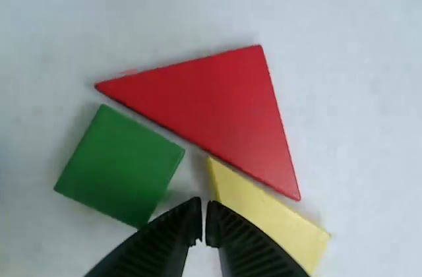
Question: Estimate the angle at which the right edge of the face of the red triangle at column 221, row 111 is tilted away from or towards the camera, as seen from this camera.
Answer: 16 degrees away

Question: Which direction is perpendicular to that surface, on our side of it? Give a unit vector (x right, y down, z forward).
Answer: [0.24, 0.03, -0.97]

